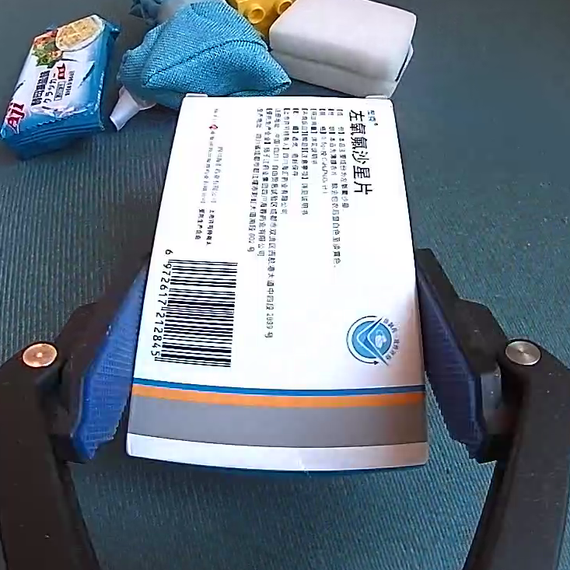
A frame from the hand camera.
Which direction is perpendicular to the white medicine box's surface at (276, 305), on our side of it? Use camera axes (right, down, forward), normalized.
x=-0.01, y=-0.35, z=-0.94

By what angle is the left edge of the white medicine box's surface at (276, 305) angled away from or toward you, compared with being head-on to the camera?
away by 1 degree

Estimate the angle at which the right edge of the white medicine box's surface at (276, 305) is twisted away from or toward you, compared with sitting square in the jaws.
toward by 1 degree

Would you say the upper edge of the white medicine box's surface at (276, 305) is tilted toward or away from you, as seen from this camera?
away

